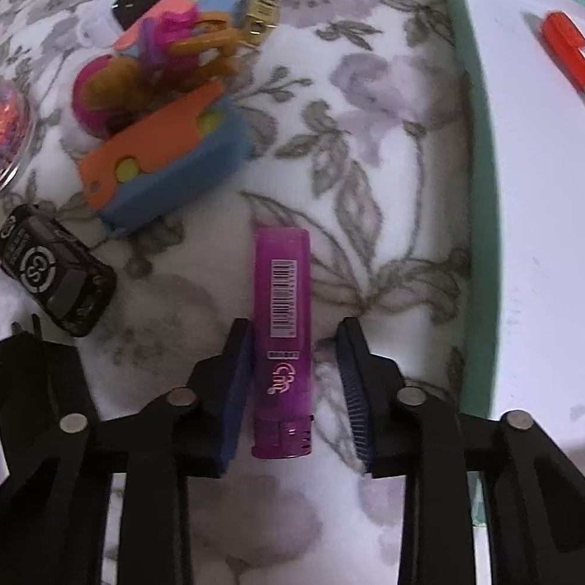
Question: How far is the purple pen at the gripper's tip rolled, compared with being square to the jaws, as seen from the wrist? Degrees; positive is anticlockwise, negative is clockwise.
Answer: 1

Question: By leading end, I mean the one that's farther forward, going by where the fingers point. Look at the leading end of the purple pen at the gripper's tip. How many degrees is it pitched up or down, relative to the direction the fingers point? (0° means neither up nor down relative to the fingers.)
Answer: 62 degrees up.

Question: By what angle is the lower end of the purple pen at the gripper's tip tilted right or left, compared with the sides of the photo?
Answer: 1 degree right.

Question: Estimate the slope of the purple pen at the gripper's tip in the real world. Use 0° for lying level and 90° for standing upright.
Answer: 3 degrees.

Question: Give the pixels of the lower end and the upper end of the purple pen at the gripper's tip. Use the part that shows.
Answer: [285, 459] and [282, 228]

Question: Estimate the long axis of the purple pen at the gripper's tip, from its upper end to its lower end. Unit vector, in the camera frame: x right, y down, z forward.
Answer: [0.01, 1.00, -0.08]

